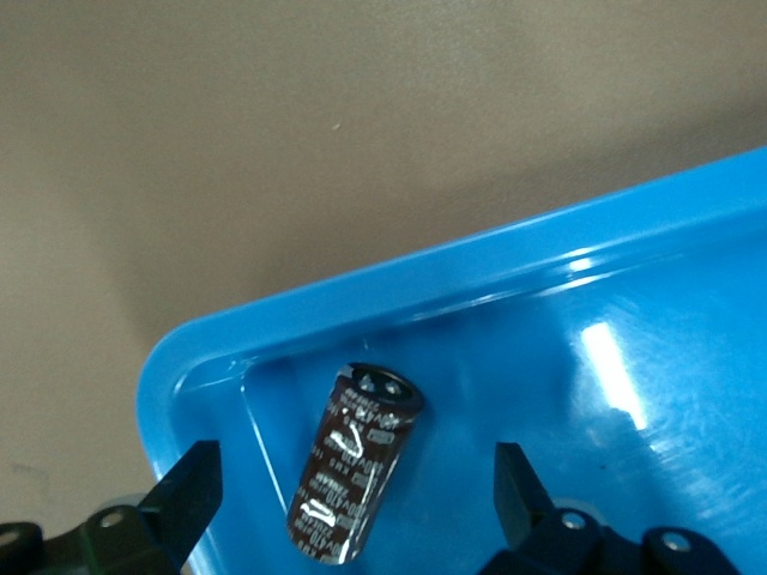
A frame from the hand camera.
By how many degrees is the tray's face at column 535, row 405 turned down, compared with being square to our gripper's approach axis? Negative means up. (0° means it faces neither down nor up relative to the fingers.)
5
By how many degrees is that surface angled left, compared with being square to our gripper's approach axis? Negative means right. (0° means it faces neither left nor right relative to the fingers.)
11
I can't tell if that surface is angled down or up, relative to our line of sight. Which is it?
Down
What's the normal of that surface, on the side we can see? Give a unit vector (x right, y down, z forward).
(-0.20, 0.17, -0.97)
